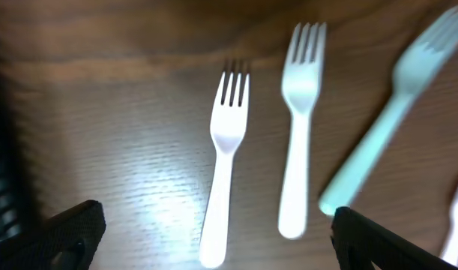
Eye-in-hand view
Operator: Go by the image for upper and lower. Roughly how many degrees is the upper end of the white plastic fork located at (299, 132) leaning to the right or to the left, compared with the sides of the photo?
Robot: To the right by 4 degrees
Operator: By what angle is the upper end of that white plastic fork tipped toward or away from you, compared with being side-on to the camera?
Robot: Toward me by 17 degrees
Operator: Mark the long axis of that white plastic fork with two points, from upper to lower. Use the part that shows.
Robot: (307, 23) and (290, 239)
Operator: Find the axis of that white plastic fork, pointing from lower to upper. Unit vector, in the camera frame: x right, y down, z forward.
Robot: (0.00, -0.96, -0.27)
